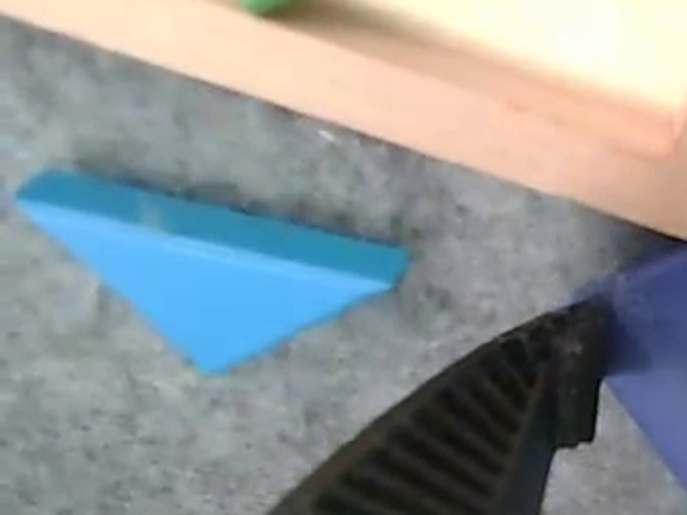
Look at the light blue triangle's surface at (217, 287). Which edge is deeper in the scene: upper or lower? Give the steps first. Normal (right, down, forward): x=-0.32, y=0.64, z=-0.70
Result: The lower edge
